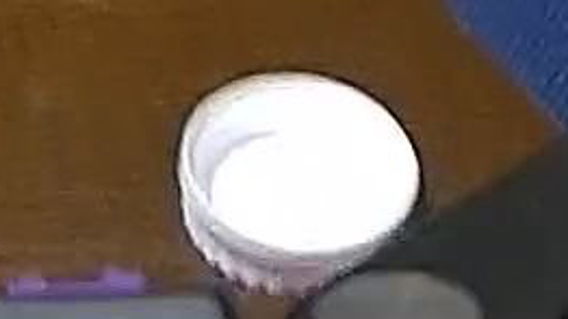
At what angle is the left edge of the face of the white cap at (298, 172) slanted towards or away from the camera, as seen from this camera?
towards by 11 degrees
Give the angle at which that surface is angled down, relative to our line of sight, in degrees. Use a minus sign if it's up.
-40
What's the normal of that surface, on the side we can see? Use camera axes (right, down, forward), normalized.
x=0.14, y=-0.64, z=-0.76
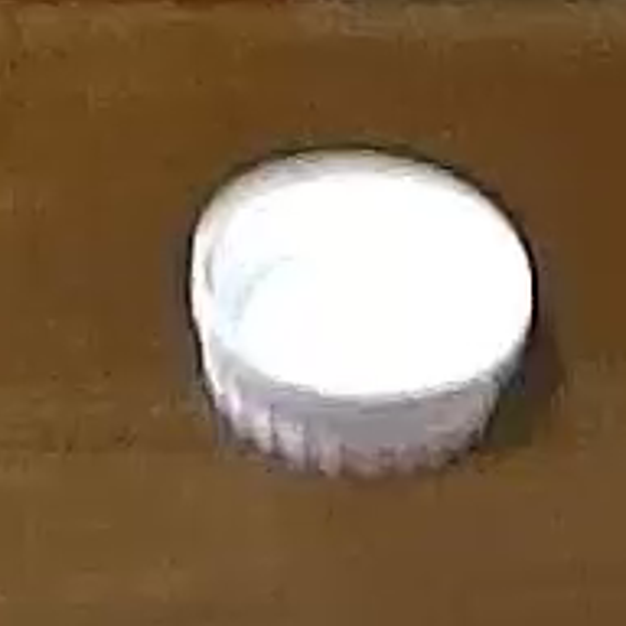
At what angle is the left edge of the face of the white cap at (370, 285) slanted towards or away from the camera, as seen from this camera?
towards by 7 degrees
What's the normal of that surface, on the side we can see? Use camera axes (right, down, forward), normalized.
x=0.07, y=-0.70, z=-0.71
